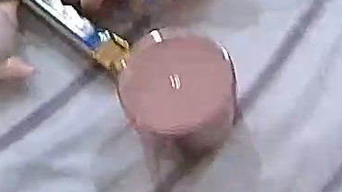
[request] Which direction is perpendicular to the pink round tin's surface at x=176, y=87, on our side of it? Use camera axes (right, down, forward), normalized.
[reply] (-0.08, -0.21, -0.97)
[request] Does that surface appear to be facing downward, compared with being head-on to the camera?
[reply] No
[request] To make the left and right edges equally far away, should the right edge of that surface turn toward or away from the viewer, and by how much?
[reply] Turn it 4 deg away from the viewer
